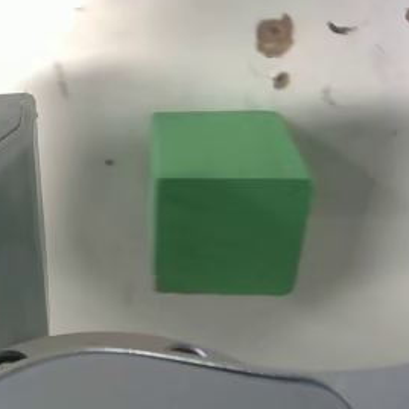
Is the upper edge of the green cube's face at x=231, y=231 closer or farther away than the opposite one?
closer
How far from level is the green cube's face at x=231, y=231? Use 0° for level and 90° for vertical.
1 degree
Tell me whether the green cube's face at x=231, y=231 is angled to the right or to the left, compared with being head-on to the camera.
to the right
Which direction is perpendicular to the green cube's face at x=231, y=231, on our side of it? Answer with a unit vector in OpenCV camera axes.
[0.12, 0.55, -0.83]
